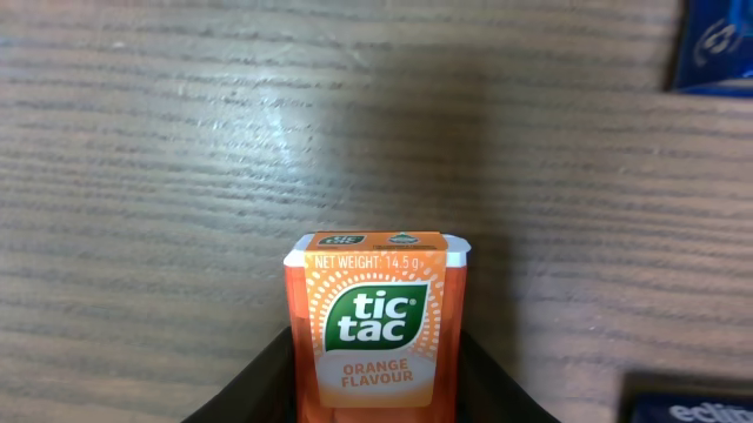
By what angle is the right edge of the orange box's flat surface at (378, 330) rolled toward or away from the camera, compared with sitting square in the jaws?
Away by 2 degrees
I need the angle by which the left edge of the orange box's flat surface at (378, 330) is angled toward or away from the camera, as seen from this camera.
0 degrees
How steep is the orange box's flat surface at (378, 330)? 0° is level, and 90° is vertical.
1 degree
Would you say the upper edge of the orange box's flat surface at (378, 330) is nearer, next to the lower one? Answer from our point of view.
Yes
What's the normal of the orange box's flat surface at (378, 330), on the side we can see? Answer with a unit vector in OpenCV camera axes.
[0.00, 0.18, -0.98]
